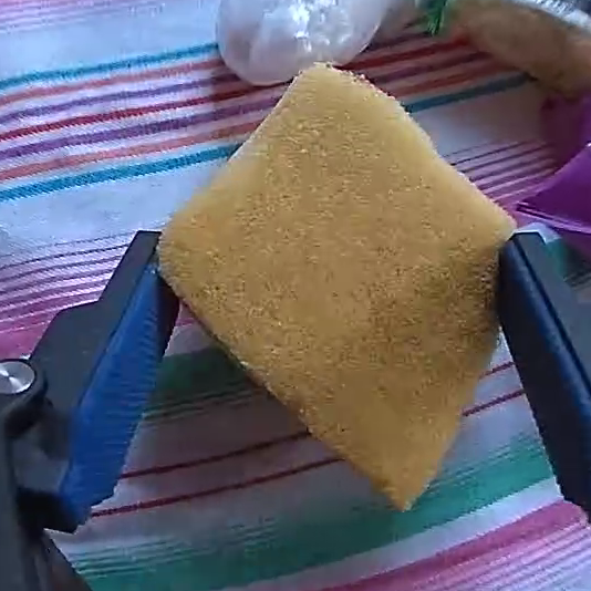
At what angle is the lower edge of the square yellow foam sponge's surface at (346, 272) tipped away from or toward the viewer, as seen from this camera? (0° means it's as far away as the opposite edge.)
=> 4 degrees toward the viewer
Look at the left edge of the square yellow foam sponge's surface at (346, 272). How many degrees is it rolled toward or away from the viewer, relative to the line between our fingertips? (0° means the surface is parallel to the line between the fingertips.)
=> 6 degrees toward the viewer
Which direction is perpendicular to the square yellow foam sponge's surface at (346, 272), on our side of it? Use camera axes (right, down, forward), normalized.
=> [0.07, -0.04, -1.00]
